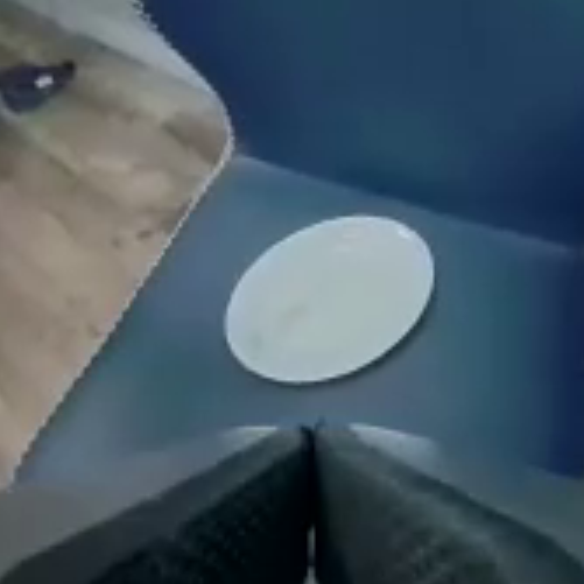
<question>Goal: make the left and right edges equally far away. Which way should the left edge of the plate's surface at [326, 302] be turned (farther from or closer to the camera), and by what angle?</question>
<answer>turn it 1 deg closer to the camera</answer>
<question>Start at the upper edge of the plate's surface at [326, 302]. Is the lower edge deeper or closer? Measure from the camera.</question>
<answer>closer</answer>
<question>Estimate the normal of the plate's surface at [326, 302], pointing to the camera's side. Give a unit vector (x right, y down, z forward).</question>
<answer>(-0.06, -0.45, -0.89)</answer>
